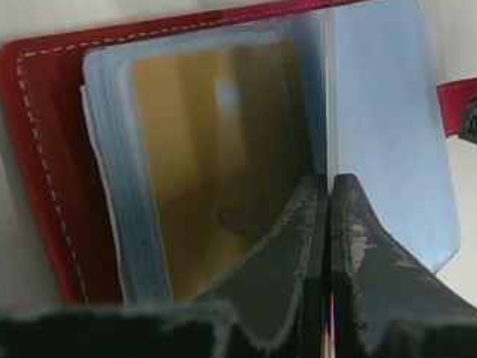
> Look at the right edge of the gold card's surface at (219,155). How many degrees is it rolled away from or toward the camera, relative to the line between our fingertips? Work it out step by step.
Normal (right, down, forward): (0.73, 0.01, -0.68)
Line between the fingertips: (0.99, 0.00, -0.15)
Result: Away from the camera by 56 deg
